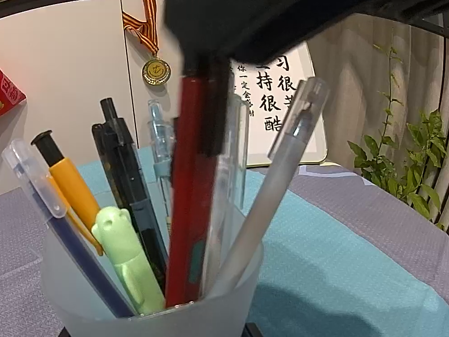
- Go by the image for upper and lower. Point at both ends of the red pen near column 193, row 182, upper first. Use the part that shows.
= column 206, row 58 and column 177, row 307
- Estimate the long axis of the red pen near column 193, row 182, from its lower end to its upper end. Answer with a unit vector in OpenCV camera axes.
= (0.15, -0.96, -0.25)
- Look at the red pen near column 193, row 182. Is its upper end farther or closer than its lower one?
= Closer.
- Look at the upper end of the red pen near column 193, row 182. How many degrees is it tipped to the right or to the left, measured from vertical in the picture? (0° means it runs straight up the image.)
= 7° to the right.
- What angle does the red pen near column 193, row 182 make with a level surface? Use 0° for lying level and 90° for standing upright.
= 79°.
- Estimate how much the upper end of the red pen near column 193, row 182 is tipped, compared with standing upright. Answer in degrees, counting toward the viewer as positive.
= -9
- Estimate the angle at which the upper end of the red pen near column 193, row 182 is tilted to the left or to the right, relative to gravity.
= 7° to the right.
